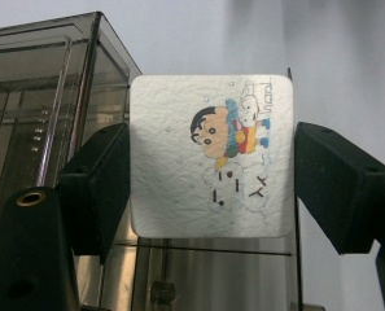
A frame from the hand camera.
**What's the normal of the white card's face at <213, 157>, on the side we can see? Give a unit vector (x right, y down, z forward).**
[-0.05, 0.01, -1.00]

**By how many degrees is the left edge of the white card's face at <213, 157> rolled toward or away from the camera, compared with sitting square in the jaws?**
Away from the camera by 3°.

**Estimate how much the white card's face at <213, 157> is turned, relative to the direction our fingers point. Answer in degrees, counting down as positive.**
-17

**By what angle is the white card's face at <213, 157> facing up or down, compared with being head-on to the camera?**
Down by 1°.

